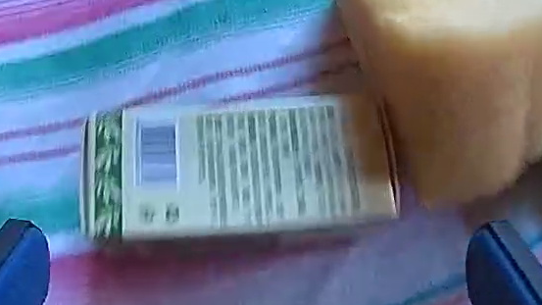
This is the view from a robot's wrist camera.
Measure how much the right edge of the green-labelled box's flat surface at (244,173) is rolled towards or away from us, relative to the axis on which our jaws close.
1° towards
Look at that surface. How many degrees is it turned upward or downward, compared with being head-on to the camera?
14° up
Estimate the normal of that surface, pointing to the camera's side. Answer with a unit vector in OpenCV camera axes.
x=0.02, y=-0.28, z=-0.96
